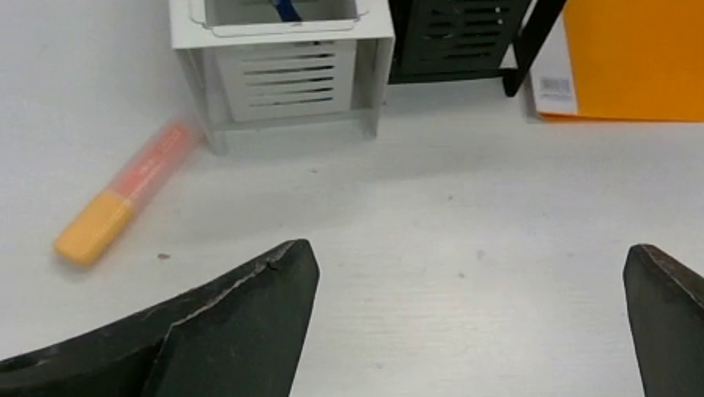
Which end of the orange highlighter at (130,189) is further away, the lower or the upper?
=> upper
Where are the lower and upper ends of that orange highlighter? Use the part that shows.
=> (66,259) and (188,125)
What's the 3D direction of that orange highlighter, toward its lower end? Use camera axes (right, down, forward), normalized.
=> [-0.49, 0.76, -0.42]
